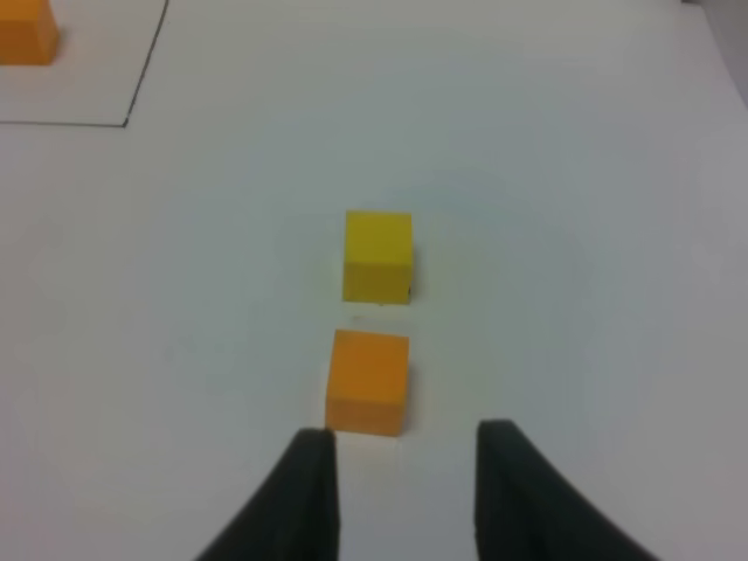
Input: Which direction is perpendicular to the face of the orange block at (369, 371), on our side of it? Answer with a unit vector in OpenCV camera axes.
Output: [0.07, -0.60, -0.80]
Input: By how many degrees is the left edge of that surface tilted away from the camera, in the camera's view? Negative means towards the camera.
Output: -4
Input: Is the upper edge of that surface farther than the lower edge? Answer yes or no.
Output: yes
